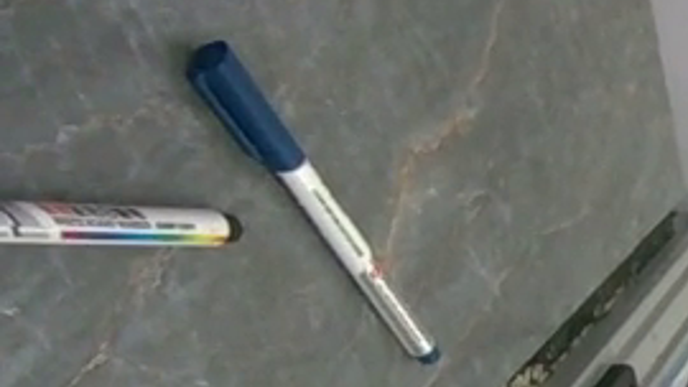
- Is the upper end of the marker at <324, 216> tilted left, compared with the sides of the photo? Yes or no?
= Yes.
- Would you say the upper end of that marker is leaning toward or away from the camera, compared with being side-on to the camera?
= Toward.
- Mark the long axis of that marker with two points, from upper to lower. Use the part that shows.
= <201, 46> and <430, 363>
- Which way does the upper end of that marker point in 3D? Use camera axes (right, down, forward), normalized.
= (-0.39, -0.71, -0.59)
